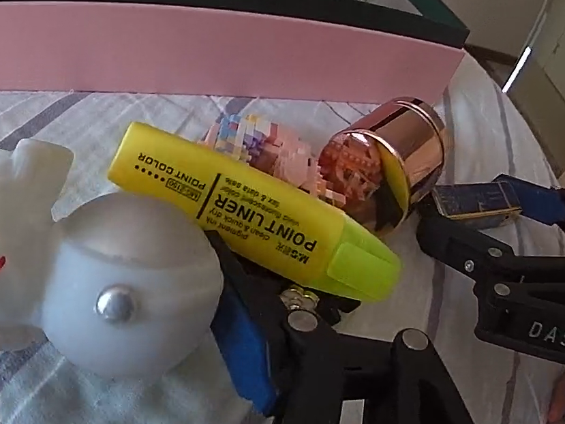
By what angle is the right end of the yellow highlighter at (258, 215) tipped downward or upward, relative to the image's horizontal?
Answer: 29 deg down
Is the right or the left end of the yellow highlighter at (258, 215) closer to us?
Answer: left
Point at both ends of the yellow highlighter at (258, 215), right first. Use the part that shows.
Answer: (392, 289) and (121, 141)
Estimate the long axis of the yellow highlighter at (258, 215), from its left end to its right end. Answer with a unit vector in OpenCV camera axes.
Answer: (0.85, 0.46, 0.24)
